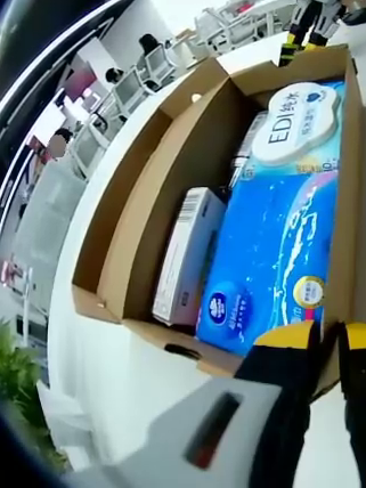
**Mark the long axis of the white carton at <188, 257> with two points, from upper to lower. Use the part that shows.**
<209, 189> and <174, 327>

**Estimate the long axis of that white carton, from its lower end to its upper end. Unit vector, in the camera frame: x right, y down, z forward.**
x=0.30, y=-0.93, z=0.22

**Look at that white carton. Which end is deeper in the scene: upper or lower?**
the upper end

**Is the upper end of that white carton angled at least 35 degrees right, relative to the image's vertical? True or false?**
false

